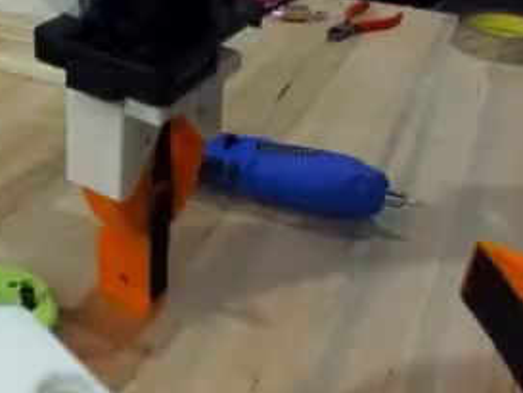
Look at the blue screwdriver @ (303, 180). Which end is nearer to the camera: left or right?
Right.
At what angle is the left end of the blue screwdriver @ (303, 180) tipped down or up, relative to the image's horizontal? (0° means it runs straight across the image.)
Up by 12 degrees.
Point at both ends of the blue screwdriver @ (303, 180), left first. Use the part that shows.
(203, 158) and (409, 202)
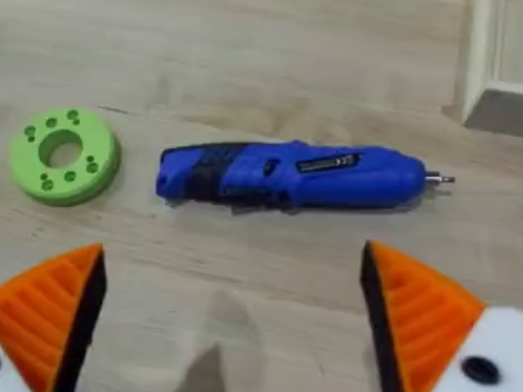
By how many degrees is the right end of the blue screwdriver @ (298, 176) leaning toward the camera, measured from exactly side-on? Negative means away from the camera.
0
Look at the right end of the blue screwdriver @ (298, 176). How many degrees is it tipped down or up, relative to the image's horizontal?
Down by 3 degrees.
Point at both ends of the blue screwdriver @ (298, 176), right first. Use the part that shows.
(453, 184) and (156, 170)
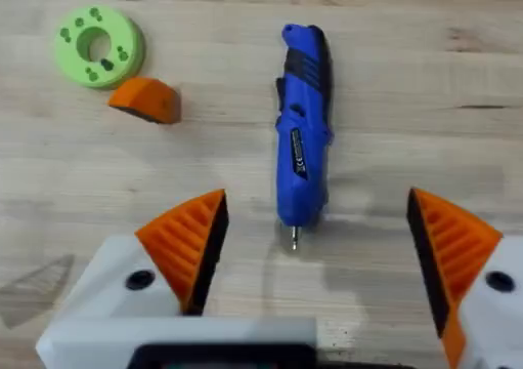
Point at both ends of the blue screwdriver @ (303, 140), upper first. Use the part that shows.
(309, 25) and (297, 248)
